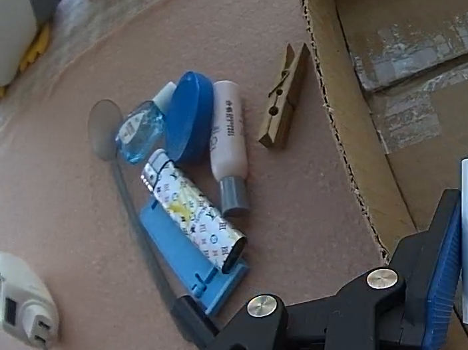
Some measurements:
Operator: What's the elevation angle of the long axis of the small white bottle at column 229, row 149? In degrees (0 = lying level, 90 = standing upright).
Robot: 4 deg
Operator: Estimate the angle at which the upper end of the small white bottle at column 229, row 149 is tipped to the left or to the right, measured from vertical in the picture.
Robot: left by 3 deg
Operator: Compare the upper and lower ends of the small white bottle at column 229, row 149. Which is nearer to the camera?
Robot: lower
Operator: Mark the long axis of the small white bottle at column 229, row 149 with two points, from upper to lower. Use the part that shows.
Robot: column 227, row 80 and column 235, row 217
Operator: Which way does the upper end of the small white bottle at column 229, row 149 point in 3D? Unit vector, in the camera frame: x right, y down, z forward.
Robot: x=-0.07, y=-0.95, z=0.30
